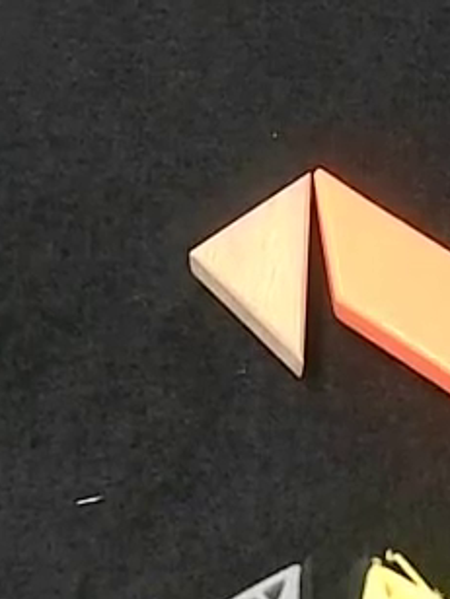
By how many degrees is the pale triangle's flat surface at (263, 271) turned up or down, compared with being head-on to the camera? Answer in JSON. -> {"direction": "up", "degrees": 33}
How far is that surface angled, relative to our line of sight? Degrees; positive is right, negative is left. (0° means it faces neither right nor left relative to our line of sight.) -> -4
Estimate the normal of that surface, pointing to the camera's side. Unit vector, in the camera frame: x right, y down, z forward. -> (-0.09, -0.52, -0.85)
